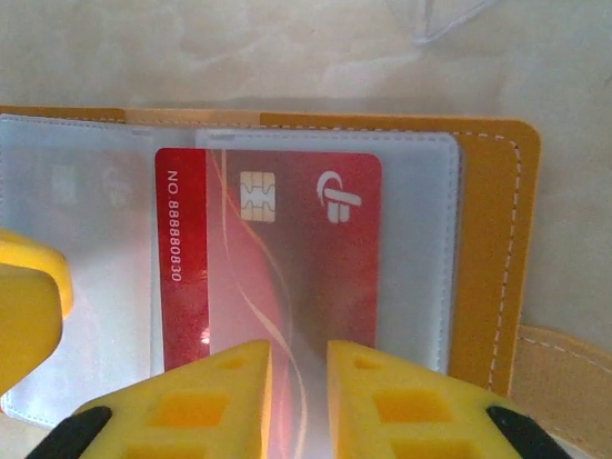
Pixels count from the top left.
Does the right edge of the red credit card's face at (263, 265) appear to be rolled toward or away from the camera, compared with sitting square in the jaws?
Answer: toward the camera
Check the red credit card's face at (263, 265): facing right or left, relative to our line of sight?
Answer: left
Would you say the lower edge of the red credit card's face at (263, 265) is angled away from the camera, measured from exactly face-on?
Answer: yes
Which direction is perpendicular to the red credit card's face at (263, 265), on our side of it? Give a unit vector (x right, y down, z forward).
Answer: [-0.35, 0.21, -0.91]
